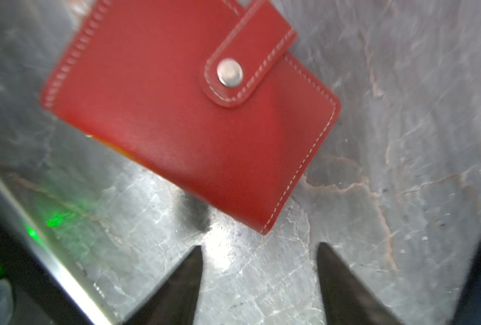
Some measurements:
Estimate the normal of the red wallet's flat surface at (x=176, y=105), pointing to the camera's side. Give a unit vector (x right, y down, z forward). [0.12, 0.18, -0.98]
